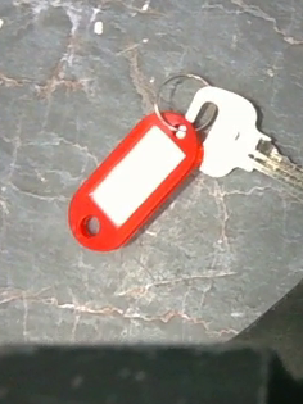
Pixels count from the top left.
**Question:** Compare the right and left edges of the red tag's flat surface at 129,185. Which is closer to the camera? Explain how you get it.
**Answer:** Normal (right, down, forward): [-0.44, -0.02, -0.90]
Result: right

